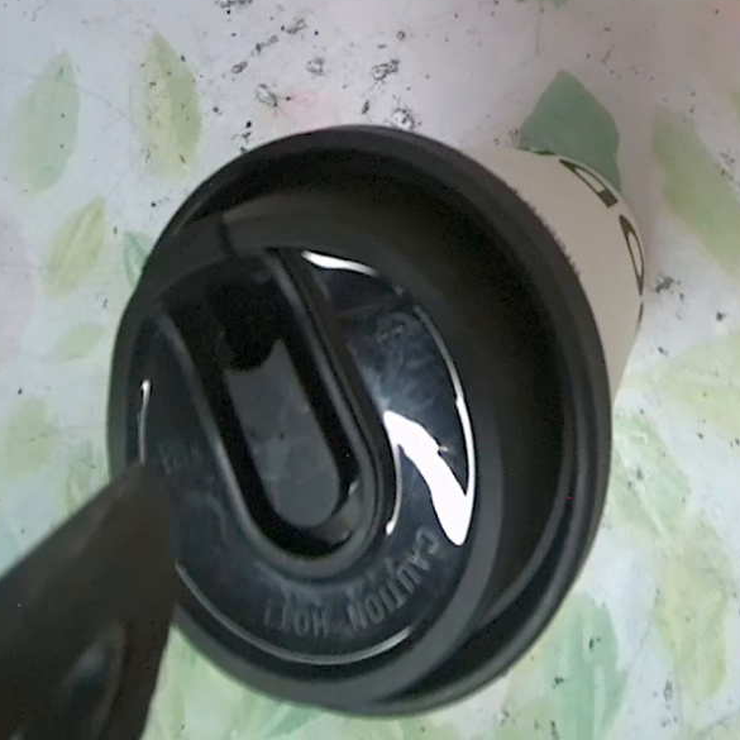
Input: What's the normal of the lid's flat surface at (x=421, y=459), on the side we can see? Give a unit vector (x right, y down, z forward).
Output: x=-0.43, y=0.30, z=-0.85
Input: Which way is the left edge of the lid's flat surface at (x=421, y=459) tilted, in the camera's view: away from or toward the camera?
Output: away
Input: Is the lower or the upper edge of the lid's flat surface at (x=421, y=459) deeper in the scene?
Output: lower
